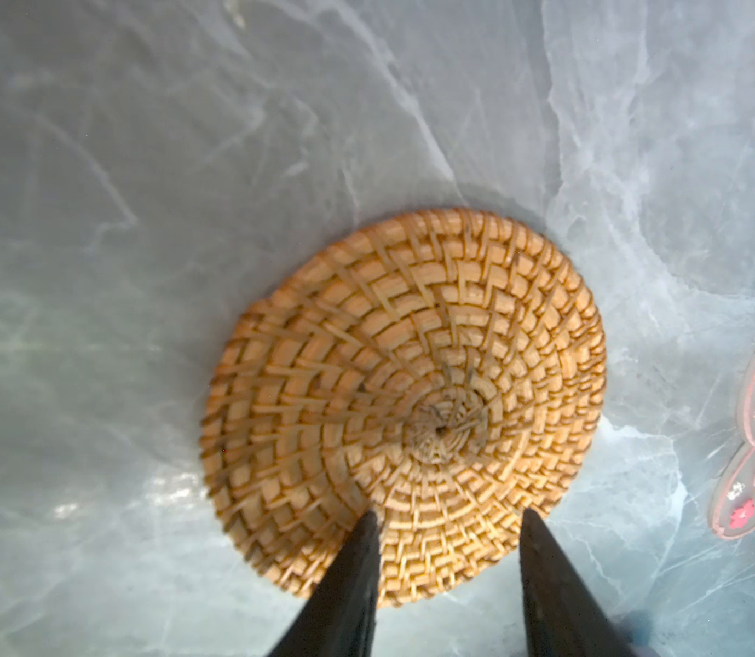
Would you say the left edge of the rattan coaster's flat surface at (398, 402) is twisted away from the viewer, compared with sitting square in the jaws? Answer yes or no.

no

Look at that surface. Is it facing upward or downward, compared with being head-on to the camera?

down

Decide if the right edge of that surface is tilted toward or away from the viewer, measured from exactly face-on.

away

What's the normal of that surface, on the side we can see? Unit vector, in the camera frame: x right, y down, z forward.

(0.19, 0.28, -0.94)

